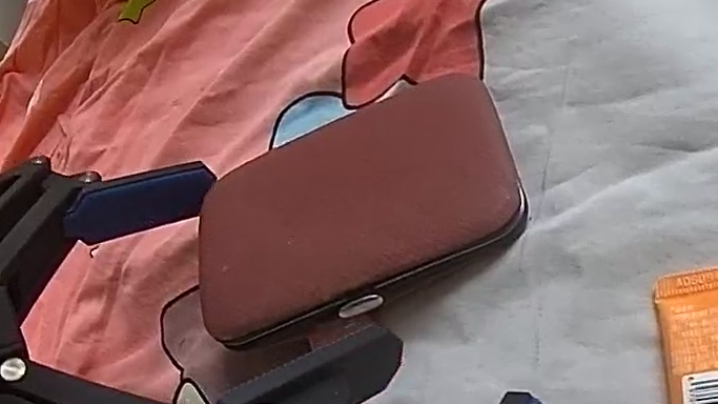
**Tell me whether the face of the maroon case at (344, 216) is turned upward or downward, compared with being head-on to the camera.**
Up

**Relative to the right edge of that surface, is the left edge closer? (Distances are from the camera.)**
No

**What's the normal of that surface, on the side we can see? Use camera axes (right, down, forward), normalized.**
x=-0.42, y=-0.46, z=-0.78

